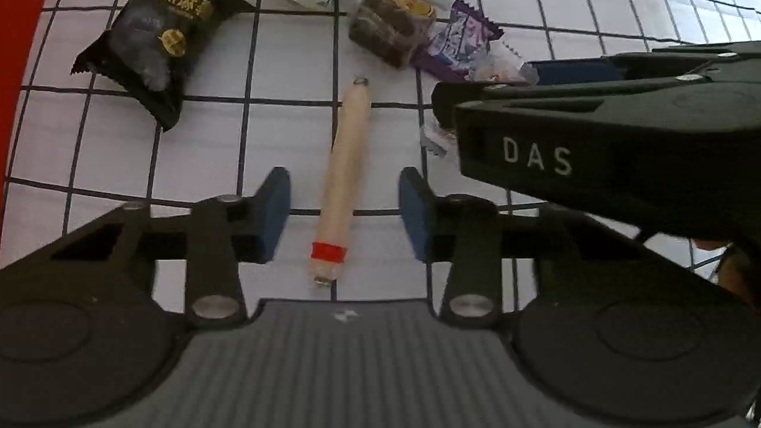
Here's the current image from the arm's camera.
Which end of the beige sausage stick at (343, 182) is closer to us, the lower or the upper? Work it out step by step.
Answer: Ends: upper (360, 77); lower (324, 285)
Axis, lower to upper (right, down, forward): [0.14, -0.97, 0.18]
Result: Lower
